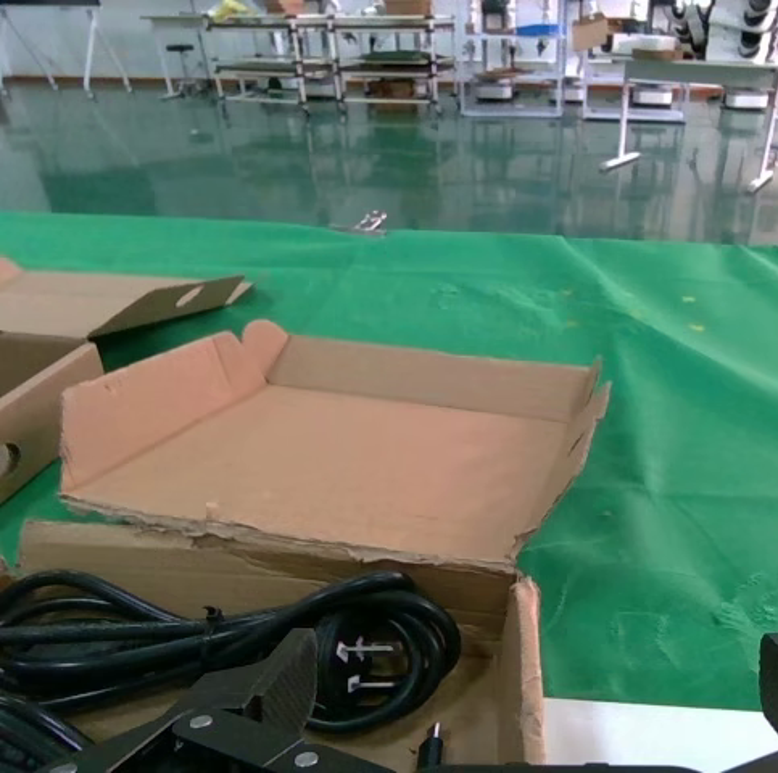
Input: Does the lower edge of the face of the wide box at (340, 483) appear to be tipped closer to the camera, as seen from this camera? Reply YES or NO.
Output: YES
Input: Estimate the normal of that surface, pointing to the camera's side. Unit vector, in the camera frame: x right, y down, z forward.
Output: [-0.04, -0.93, -0.36]
